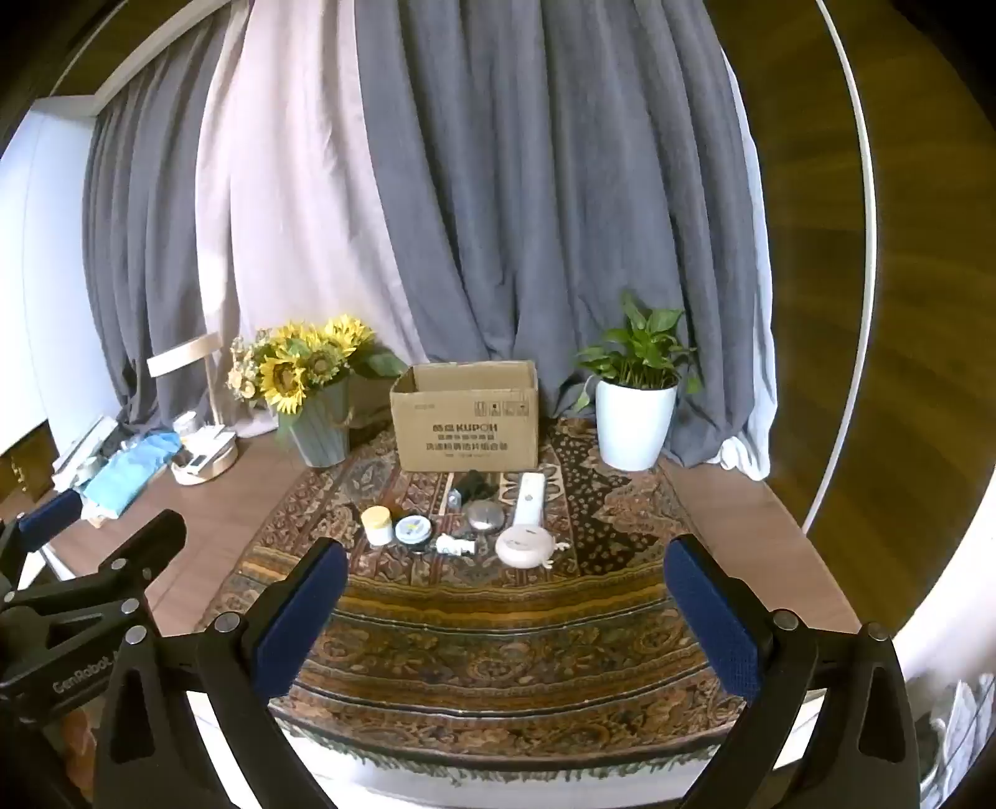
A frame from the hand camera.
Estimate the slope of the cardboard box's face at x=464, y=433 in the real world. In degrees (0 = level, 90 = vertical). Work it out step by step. Normal (right, down, forward): (-0.06, 0.42, -0.91)
Up: (-0.05, -0.92, -0.38)
Result: 88 degrees
